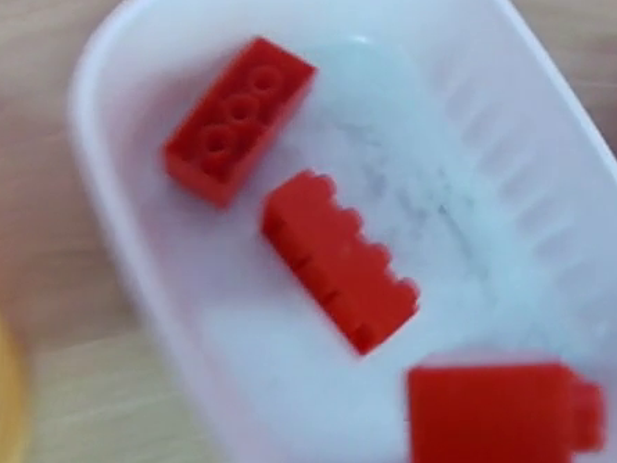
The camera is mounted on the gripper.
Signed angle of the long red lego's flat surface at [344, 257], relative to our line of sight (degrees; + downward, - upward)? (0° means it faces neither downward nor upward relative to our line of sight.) -19
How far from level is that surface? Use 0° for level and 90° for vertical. 2°.
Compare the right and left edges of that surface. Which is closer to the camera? Left.
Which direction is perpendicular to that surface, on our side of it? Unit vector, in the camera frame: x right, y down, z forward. x=0.18, y=-0.35, z=-0.92
